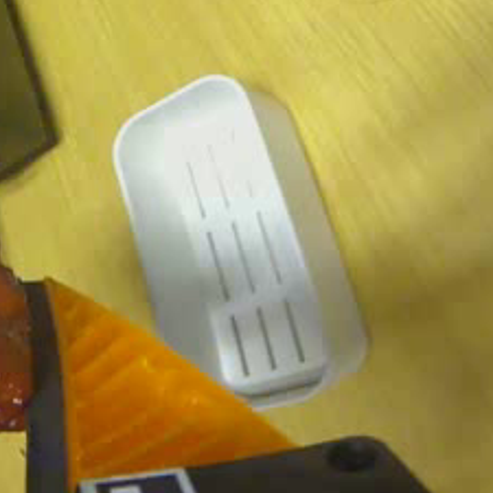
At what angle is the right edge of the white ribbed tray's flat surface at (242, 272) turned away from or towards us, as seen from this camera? 25° towards us
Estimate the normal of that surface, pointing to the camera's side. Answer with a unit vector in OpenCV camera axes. (-0.42, 0.03, -0.91)
